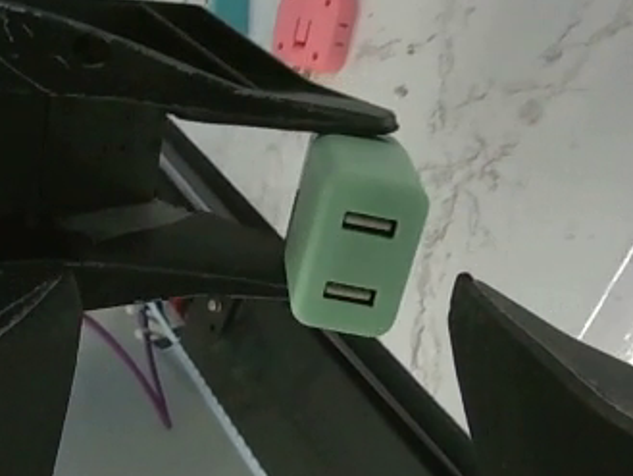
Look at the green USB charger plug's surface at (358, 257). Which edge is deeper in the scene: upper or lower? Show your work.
Normal (right, down, forward): x=0.16, y=0.38, z=-0.91
Result: The lower edge

